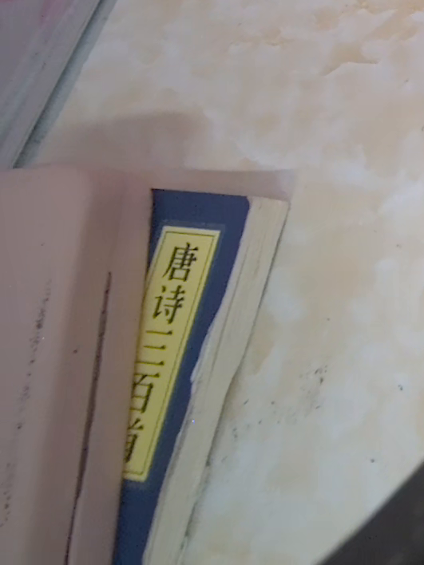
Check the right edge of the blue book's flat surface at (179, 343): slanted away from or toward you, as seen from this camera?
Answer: toward
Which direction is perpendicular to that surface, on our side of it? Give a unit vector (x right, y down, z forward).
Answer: (-0.77, -0.05, -0.63)
